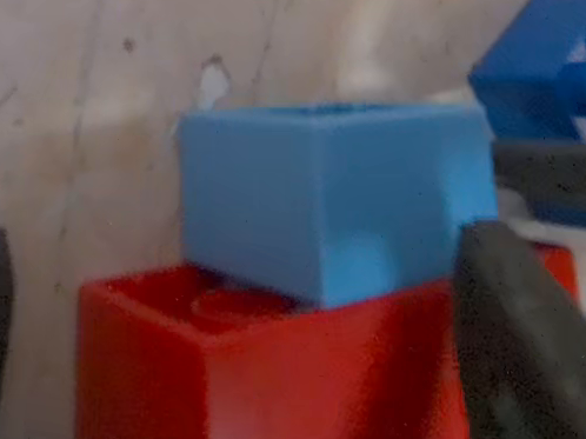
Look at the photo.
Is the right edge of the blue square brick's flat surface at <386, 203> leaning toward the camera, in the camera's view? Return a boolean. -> false
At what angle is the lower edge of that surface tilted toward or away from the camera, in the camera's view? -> away from the camera by 4°
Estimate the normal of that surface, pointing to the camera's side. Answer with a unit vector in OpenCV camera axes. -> x=0.61, y=0.08, z=-0.79
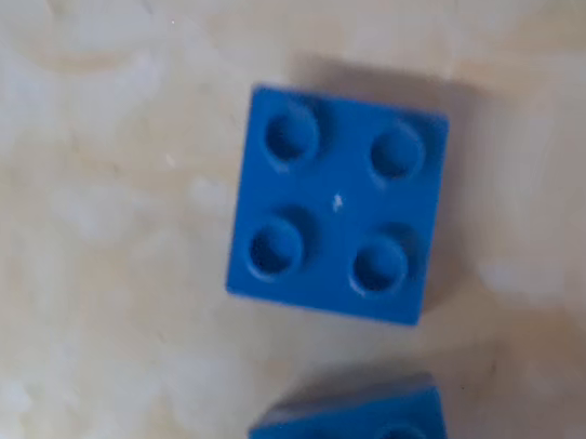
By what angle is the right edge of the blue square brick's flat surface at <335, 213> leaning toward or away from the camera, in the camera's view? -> toward the camera by 3°
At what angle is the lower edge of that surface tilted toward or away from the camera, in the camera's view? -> toward the camera by 1°
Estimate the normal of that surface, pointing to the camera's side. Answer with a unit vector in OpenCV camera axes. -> x=-0.12, y=-0.01, z=-0.99
